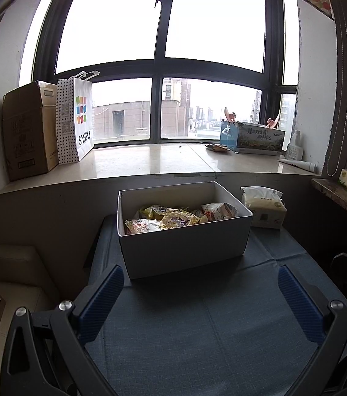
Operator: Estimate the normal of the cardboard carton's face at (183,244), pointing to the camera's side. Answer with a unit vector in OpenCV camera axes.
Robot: (0.24, 0.42, -0.87)
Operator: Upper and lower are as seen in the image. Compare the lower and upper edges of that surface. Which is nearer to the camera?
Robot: upper
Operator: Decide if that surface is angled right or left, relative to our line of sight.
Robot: right
